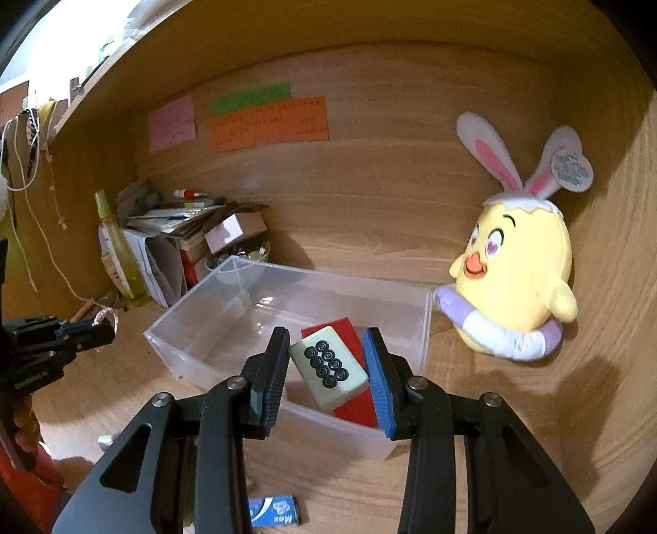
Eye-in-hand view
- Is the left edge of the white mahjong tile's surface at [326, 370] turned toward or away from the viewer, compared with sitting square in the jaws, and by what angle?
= 3 degrees away from the viewer
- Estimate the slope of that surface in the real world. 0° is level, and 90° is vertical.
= 16 degrees
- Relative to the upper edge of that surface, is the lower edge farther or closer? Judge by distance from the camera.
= closer
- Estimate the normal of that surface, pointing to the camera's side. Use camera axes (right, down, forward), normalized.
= [-0.03, -0.66, -0.75]
